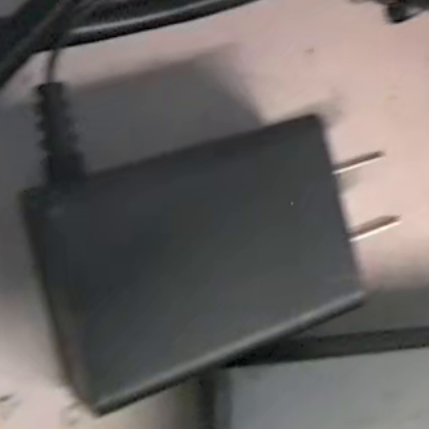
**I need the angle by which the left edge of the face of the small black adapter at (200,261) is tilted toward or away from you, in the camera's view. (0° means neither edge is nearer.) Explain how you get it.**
Normal (right, down, forward): (0.31, 0.00, -0.95)
Result: Toward by 18°

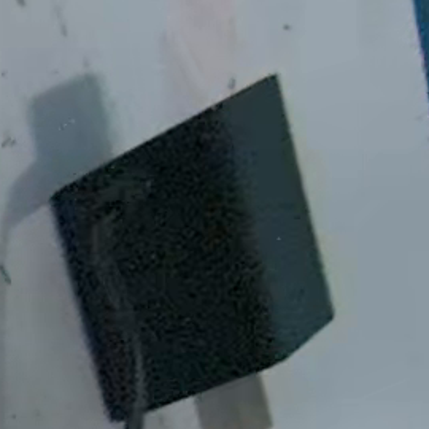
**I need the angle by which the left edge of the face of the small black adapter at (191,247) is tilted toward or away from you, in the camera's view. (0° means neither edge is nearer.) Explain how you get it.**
Normal (right, down, forward): (-0.17, 0.11, -0.98)
Result: Away by 10°

